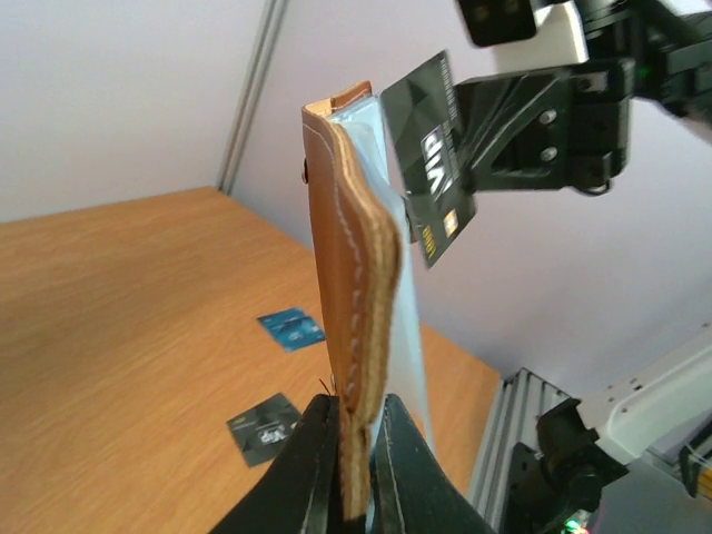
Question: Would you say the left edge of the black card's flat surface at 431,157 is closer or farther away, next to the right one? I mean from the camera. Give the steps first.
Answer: Normal (right, down, forward): [0.72, 0.16, -0.68]
Result: closer

